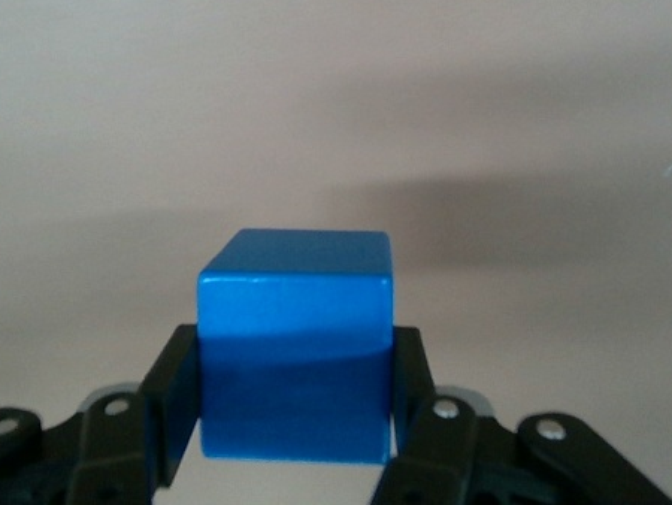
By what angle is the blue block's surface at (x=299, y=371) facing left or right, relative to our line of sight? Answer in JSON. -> {"direction": "left", "degrees": 8}
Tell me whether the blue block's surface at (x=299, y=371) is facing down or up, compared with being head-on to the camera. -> Down.
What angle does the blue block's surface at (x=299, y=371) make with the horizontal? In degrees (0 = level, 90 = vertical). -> 10°.
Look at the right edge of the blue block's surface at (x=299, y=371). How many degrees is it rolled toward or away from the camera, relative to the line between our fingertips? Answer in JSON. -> {"direction": "toward", "degrees": 4}
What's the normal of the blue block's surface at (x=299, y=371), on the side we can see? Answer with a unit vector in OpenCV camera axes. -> x=-0.06, y=0.21, z=-0.97
